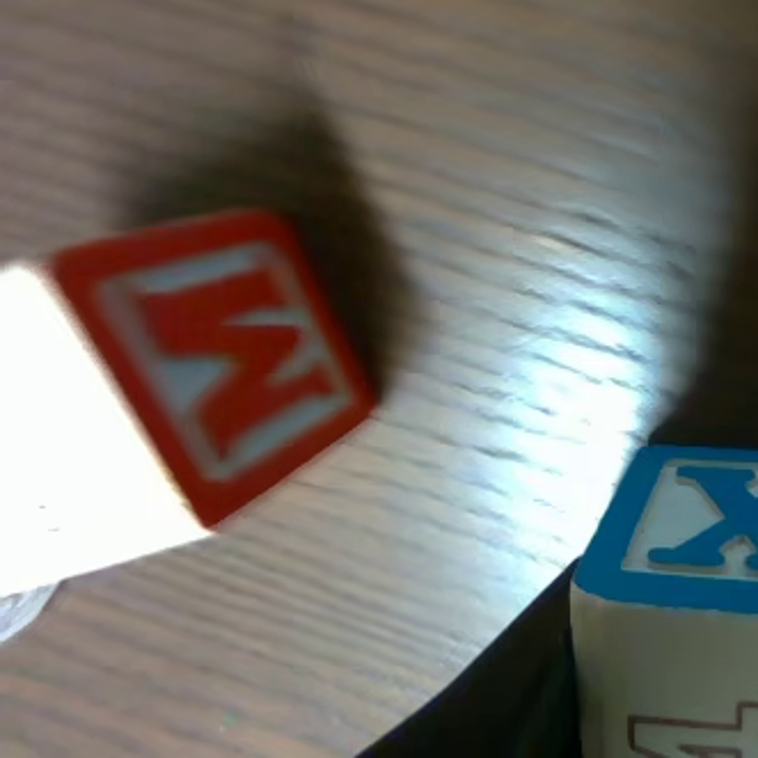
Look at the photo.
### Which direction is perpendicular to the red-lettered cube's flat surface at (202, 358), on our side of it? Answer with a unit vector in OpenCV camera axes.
(0.72, -0.26, -0.64)

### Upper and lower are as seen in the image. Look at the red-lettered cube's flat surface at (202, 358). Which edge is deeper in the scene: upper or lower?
upper

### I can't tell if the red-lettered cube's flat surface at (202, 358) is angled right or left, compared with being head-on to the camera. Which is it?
right

